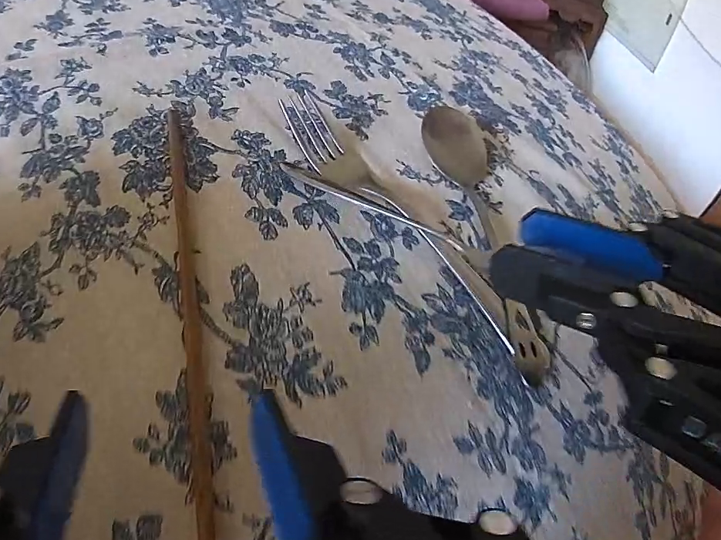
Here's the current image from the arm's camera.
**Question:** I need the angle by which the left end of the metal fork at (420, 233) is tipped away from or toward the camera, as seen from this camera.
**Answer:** 14° away

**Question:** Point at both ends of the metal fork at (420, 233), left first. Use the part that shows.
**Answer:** (273, 111) and (551, 370)

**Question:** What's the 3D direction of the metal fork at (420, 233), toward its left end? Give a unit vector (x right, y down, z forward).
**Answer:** (-0.70, -0.67, 0.25)

